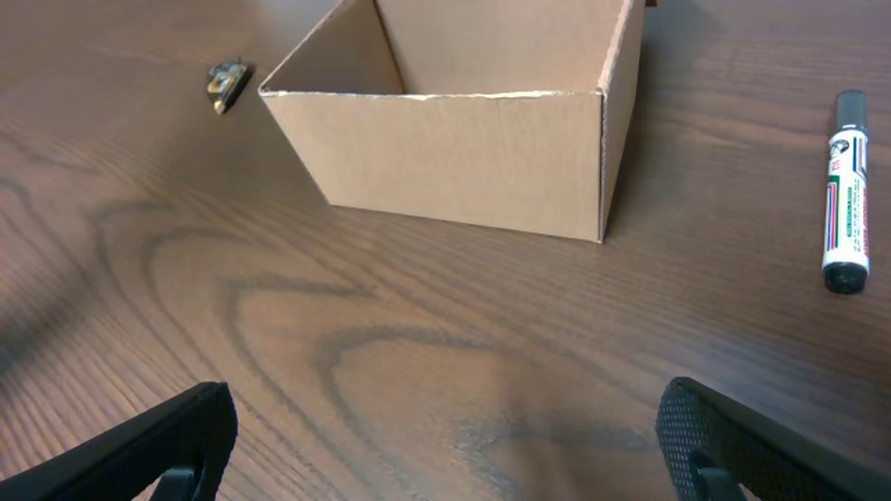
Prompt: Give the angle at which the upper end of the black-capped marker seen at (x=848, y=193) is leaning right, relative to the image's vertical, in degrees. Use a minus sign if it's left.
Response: 2

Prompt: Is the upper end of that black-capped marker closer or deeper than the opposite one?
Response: deeper

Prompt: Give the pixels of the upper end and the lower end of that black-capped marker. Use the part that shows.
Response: (x=853, y=89) and (x=844, y=293)

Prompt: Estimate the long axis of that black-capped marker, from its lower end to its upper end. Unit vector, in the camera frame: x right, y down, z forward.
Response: x=0.46, y=-0.74, z=0.49

